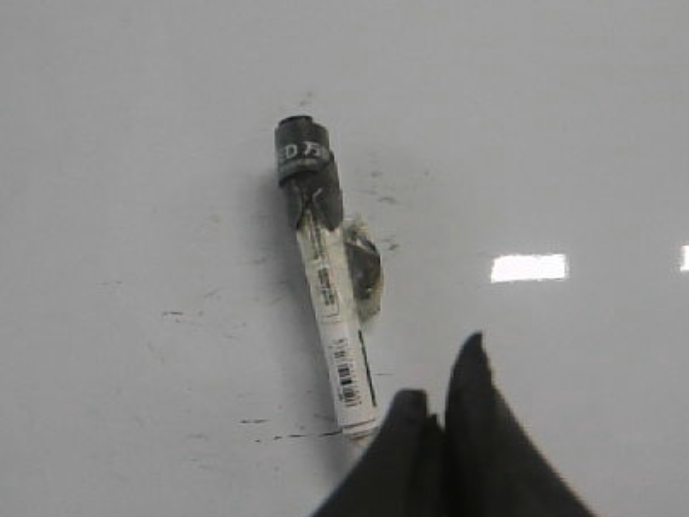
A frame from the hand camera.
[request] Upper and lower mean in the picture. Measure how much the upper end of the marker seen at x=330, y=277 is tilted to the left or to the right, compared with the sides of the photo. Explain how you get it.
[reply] Ends: upper x=296, y=116; lower x=362, y=438
Result: 12 deg left
